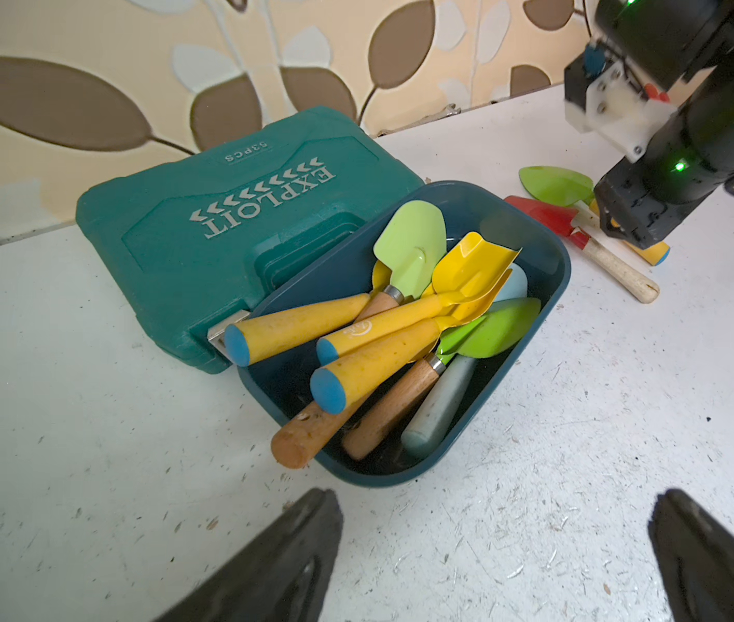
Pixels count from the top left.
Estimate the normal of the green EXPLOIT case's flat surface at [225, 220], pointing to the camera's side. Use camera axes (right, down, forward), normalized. (-0.17, -0.54, -0.83)
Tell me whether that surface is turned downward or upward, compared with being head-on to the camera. Up.
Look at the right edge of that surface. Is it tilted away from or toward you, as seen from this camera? Toward.
